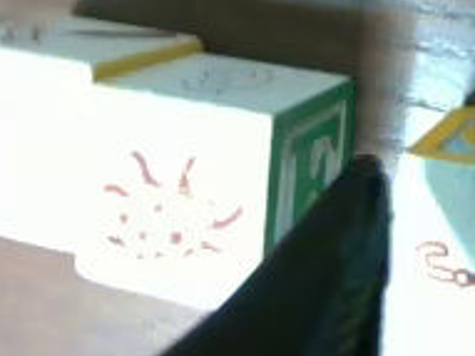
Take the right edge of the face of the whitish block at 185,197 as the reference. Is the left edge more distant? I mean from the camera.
Yes
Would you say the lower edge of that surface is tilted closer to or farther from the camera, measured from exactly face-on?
Farther from the camera
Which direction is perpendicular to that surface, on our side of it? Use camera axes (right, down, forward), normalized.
x=-0.49, y=0.27, z=-0.83
